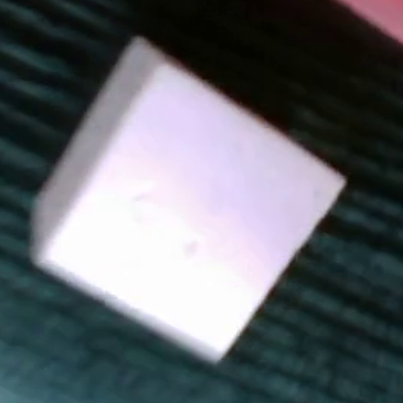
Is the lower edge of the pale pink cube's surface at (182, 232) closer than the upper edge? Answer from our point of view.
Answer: no
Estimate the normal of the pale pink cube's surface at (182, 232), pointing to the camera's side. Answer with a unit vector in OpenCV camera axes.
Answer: [0.15, 0.26, -0.95]
